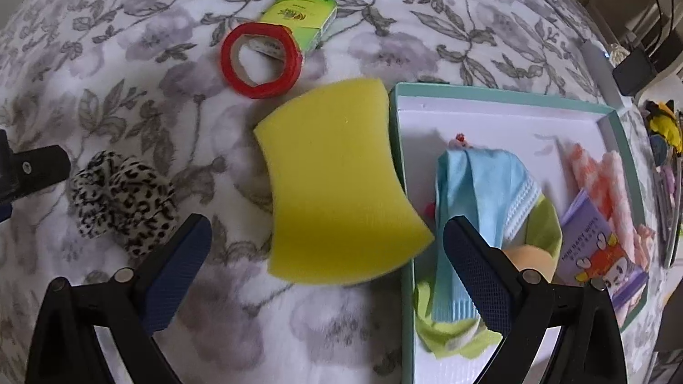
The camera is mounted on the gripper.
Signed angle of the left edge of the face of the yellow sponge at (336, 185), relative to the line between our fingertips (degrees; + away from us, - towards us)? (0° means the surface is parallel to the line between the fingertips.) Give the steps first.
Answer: Normal (right, down, forward): [-0.27, -0.16, -0.95]
Line between the fingertips: [1.00, 0.00, 0.06]
Result: 19
